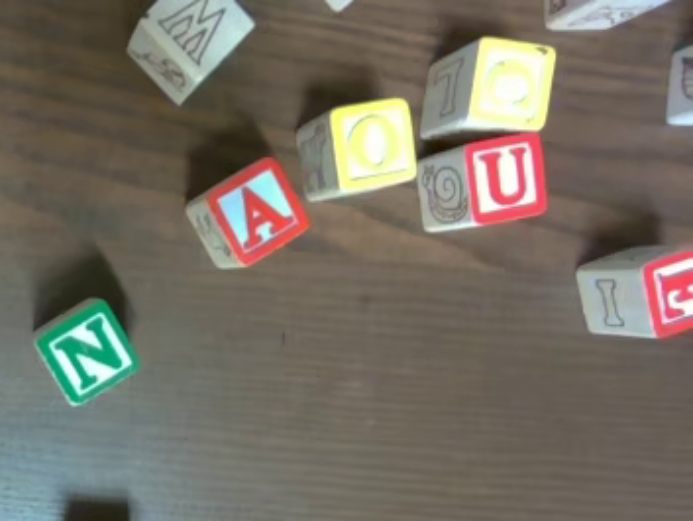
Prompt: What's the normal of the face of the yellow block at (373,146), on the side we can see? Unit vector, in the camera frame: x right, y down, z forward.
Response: (0.46, -0.01, -0.89)

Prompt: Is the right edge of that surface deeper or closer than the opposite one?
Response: Deeper.

